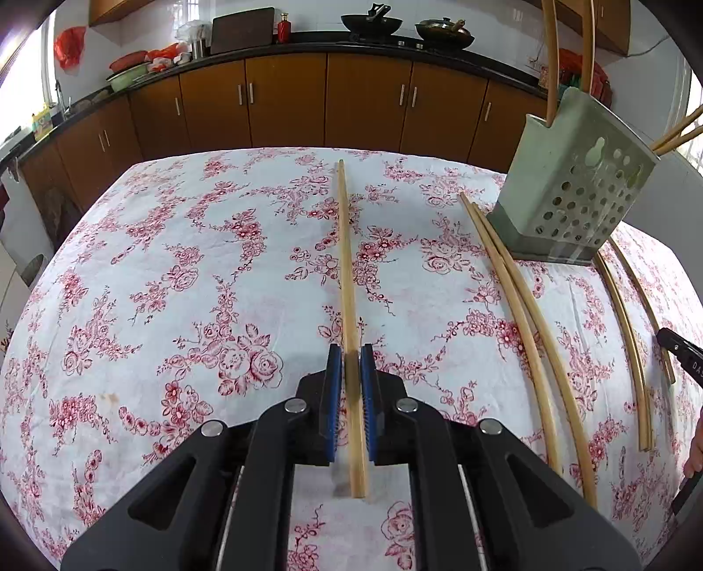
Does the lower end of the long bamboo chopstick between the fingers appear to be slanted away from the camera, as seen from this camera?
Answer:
No.
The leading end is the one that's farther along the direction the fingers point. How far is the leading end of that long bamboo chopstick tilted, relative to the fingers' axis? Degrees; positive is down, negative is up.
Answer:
-37
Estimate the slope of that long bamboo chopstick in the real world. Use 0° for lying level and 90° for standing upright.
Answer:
0°.
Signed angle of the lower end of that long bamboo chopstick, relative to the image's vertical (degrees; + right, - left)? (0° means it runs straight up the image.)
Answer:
3
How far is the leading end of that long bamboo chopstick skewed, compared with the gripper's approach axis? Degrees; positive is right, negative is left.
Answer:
-3
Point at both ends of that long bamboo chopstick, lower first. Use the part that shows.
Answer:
<359, 497> and <340, 160>
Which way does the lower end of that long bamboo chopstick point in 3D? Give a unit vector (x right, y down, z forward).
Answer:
(0.05, 0.79, -0.61)
